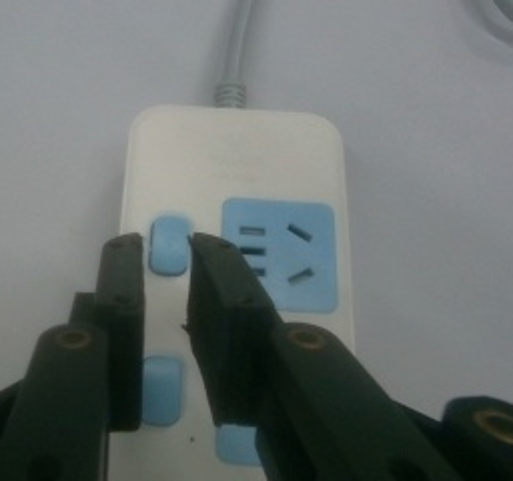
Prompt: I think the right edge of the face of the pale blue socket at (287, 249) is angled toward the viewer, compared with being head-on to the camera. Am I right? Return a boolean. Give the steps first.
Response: Normal (right, down, forward): (0.23, -0.30, -0.93)
Result: false

